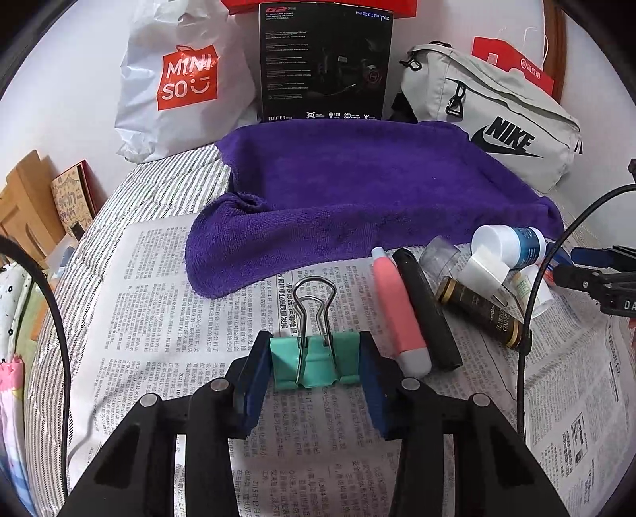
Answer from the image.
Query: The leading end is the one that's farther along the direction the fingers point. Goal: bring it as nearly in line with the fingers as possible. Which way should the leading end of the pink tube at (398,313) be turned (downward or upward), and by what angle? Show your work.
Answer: Ends: upper (374,248); lower (417,379)
Axis, lower to upper (right, down, forward): [-0.12, -0.73, 0.67]
Fingers: [-0.03, -0.20, 0.98]
Result: turn it down by 36 deg
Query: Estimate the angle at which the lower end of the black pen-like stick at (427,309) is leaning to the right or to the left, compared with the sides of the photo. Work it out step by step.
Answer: Ends: lower (449,372); upper (399,248)
Result: right by 22 deg
